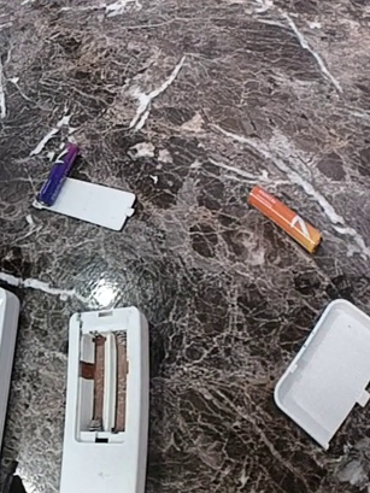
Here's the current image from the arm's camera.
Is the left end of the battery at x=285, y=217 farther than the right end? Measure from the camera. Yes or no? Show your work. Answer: Ends: left x=251, y=191; right x=317, y=245
Axis, right to left (right, down, forward): [-0.69, -0.59, 0.41]
Result: yes
